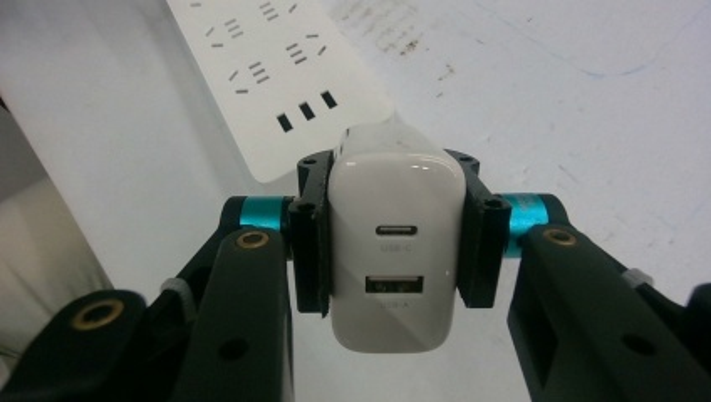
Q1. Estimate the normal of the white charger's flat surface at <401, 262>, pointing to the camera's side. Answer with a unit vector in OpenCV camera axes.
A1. (-0.04, 0.30, -0.95)

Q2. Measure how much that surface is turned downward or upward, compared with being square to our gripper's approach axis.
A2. 0°

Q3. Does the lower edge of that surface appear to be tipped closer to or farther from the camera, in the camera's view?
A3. Farther from the camera

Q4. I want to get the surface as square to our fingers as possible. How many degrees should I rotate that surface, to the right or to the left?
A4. Turn it 3° to the right

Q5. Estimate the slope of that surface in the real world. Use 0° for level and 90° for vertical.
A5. 38°

